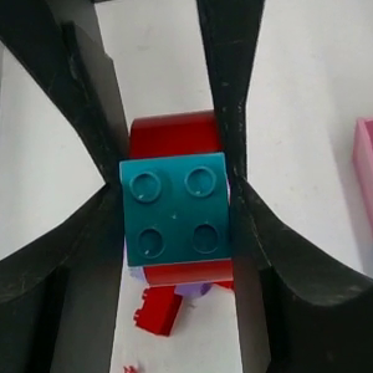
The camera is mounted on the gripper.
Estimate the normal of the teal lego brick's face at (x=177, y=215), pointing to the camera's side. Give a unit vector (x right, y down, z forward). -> [-0.04, -0.01, -1.00]
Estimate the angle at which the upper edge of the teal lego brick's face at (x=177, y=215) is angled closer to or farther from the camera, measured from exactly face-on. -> 3 degrees closer
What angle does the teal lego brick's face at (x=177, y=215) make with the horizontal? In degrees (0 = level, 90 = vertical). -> 22 degrees
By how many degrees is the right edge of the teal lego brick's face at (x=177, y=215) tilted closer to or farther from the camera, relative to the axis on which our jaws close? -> 1 degree closer
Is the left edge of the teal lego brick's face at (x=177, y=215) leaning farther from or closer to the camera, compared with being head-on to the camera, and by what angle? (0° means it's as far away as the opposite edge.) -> 4 degrees farther
